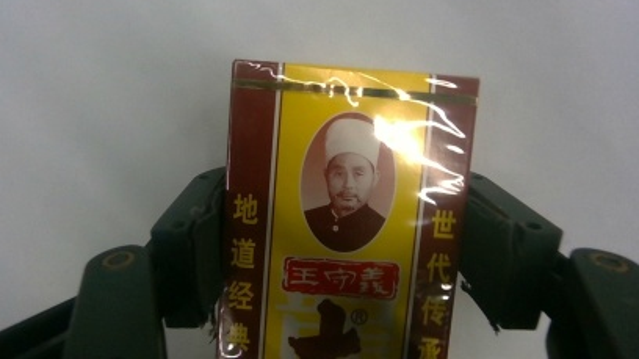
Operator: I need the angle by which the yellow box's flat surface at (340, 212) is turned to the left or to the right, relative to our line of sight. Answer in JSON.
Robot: {"direction": "right", "degrees": 4}
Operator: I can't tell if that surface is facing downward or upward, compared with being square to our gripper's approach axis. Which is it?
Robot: up
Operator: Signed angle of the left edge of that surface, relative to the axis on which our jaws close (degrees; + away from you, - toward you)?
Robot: 2
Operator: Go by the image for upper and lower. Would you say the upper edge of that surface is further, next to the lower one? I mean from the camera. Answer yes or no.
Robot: no
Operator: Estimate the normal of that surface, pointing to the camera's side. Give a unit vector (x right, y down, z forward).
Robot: [0.02, 0.11, -0.99]
